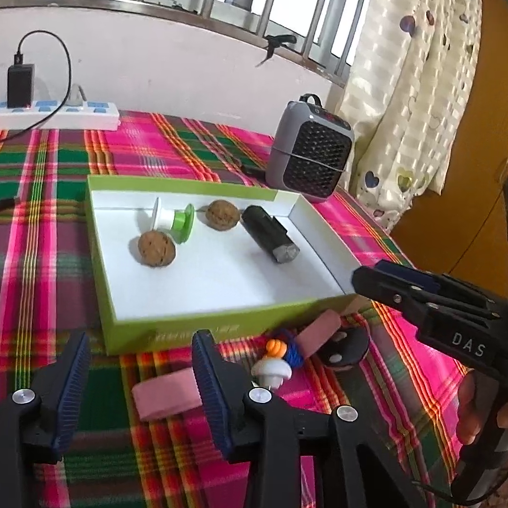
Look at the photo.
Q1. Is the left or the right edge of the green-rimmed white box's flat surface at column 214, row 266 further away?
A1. right

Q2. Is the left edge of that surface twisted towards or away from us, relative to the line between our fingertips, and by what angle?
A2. 10° towards

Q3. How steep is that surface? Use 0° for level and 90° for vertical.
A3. 1°

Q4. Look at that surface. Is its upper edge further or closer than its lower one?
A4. further

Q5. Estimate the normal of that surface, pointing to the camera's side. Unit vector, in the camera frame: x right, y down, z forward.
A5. x=0.42, y=-0.71, z=-0.56

